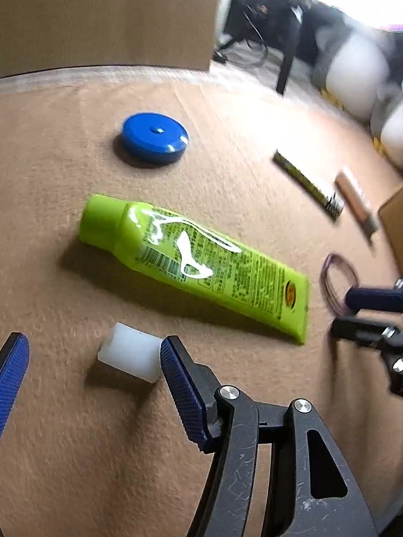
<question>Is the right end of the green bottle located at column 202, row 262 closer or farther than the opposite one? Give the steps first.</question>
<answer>Ends: right column 316, row 316; left column 82, row 214
Axis, left to right (right, down, forward): [0.86, 0.36, 0.36]
Result: Farther.</answer>
